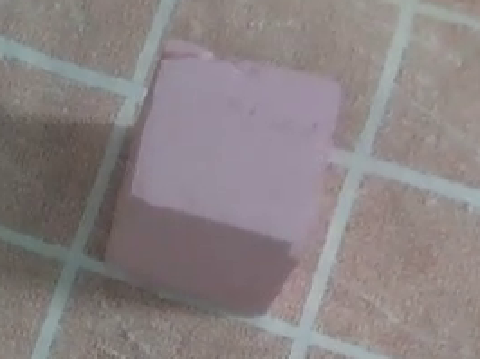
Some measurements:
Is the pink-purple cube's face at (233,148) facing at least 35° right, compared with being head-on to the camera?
Nope.

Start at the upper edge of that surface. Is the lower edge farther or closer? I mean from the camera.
Closer.

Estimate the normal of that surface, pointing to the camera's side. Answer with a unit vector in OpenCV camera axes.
(0.23, -0.41, -0.88)

